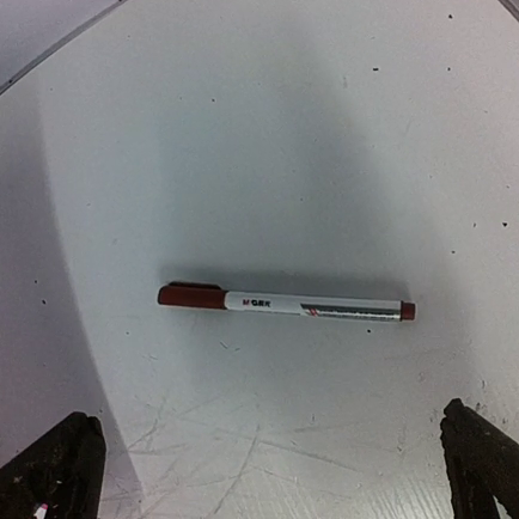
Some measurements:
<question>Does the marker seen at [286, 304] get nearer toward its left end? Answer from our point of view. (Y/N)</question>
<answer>N</answer>
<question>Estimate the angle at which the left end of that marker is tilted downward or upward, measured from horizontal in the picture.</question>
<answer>5° up</answer>
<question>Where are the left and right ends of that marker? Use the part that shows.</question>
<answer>[158, 291] and [415, 312]</answer>
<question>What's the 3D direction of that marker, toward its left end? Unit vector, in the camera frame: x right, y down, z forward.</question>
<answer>[-0.96, -0.06, 0.26]</answer>
